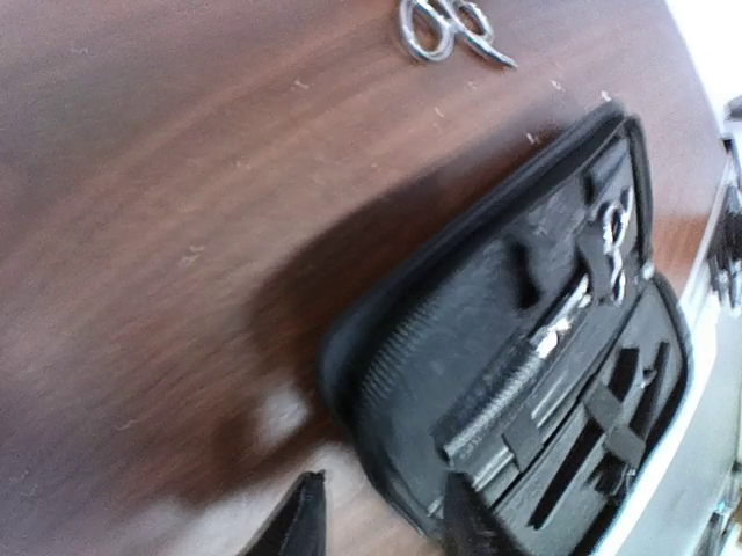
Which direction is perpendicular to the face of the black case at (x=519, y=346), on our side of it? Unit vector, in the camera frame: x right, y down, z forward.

[0.47, 0.03, -0.88]

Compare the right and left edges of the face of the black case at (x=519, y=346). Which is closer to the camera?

Left

